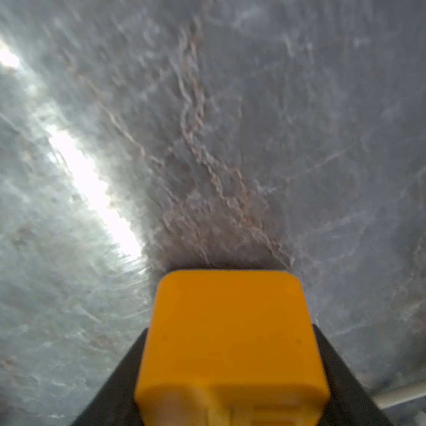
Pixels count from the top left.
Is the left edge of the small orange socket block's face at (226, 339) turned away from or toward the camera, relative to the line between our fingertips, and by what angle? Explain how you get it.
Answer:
Normal (right, down, forward): x=0.01, y=-0.72, z=-0.69
Line between the fingertips: x=1.00, y=0.00, z=-0.04
Result: Toward the camera by 2 deg
